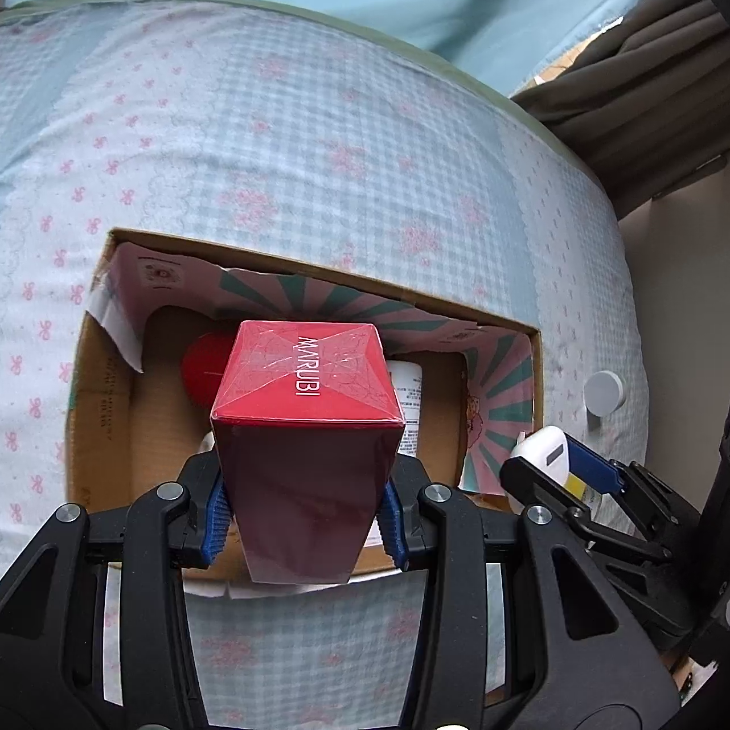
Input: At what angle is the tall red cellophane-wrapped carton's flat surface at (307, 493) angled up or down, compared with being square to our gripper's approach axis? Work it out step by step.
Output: Normal (right, down, forward): (0.12, 0.56, -0.82)
Fingers: (-0.17, -0.33, 0.93)
Result: down by 15°
